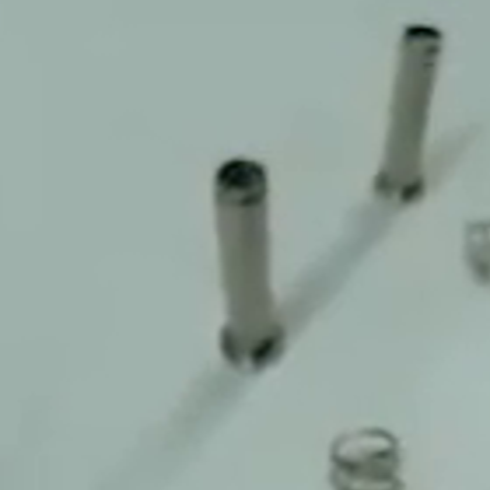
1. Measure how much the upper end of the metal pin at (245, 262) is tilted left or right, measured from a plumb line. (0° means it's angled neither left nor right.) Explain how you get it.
Ends: upper (237, 159); lower (255, 366)
Axis, lower to upper (right, down, forward): (-0.06, -0.71, -0.70)
Up: (-0.05, -0.70, -0.71)
Result: 1° left.
